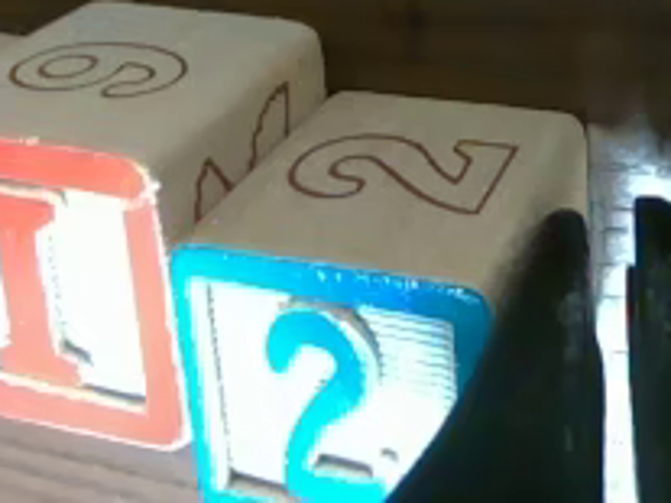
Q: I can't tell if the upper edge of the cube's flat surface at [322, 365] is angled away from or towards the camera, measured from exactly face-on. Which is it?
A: Towards the camera
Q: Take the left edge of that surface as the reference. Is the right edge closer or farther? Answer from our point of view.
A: Closer
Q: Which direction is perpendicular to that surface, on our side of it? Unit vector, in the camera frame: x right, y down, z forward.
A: [-0.42, 0.51, -0.75]
